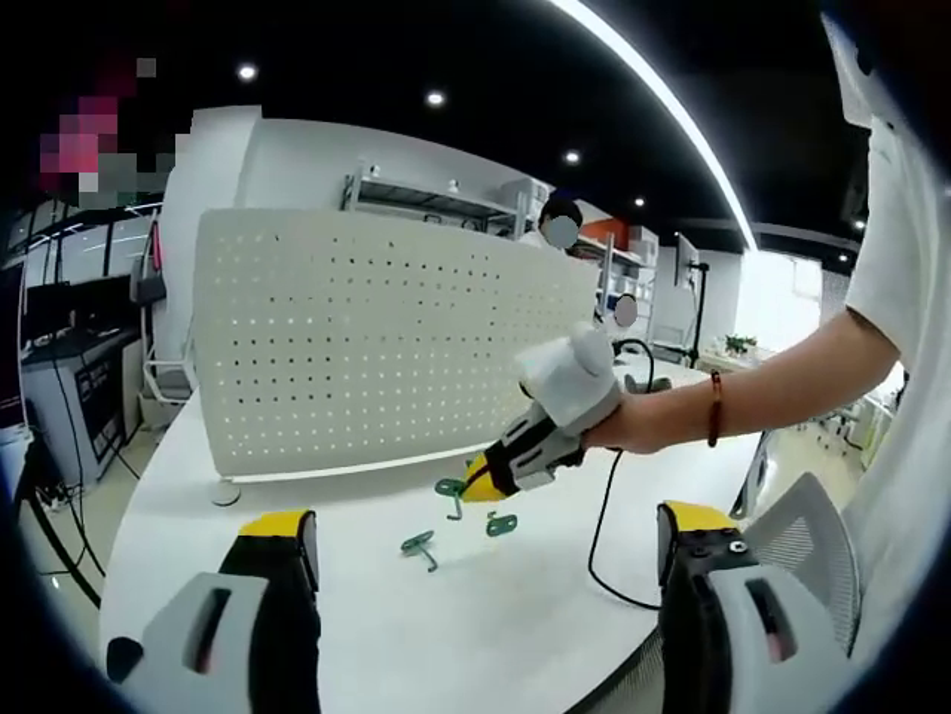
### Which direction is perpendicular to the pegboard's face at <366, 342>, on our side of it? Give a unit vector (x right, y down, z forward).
[0.53, 0.23, -0.82]

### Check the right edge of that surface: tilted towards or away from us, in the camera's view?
Away from us.

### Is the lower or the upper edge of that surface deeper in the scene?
The lower edge.

